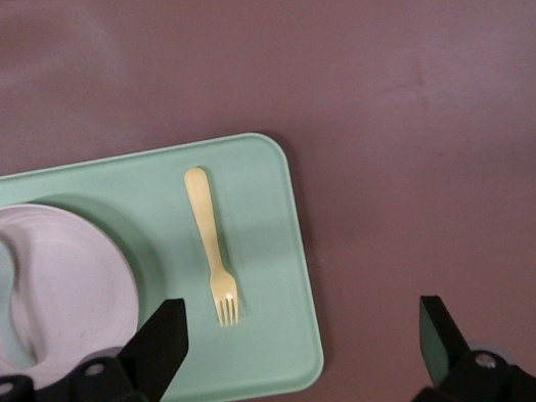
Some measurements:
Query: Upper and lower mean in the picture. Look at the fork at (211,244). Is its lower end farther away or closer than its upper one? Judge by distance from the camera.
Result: Farther away
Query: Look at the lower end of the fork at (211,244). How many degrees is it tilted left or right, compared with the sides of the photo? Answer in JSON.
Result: {"direction": "right", "degrees": 14}
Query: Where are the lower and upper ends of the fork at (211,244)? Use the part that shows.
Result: (231,325) and (192,167)
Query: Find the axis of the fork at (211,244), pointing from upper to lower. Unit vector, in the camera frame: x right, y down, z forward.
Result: x=0.22, y=0.96, z=0.20
